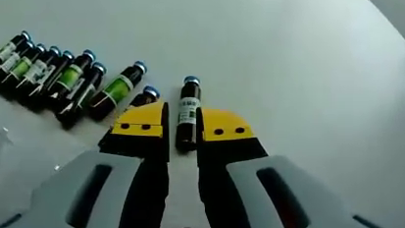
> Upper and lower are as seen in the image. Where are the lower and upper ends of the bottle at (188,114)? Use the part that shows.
(184,152) and (192,76)
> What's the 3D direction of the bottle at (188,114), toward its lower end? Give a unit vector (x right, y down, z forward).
(-0.04, 0.88, -0.47)
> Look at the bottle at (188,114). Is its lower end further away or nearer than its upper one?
nearer
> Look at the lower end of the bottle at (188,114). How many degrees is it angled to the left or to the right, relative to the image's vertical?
left by 6 degrees
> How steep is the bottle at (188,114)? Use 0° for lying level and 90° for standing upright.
2 degrees
